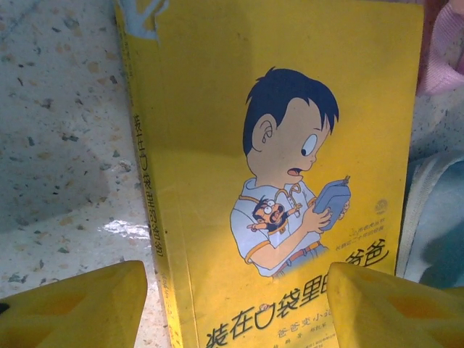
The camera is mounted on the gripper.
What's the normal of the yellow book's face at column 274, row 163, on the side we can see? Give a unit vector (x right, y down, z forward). x=0.41, y=0.28, z=-0.87
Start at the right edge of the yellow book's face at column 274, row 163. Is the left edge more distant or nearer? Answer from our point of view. Nearer
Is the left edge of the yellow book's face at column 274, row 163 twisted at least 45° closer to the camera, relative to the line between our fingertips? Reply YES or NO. NO
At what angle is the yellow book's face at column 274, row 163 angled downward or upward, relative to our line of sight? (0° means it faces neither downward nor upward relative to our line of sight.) Down by 17°
